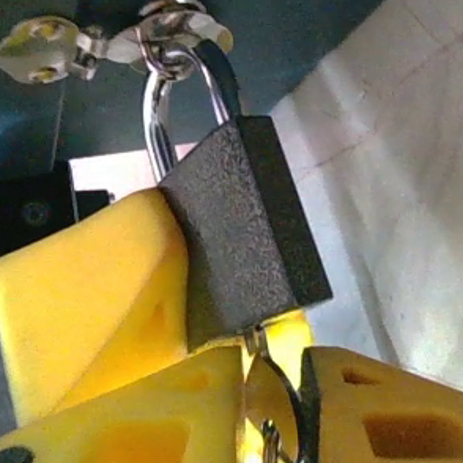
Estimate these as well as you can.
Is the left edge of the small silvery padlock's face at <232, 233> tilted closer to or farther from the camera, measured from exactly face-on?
farther
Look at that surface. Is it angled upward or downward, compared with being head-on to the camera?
down
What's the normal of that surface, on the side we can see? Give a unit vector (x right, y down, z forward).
(-0.79, 0.13, -0.60)
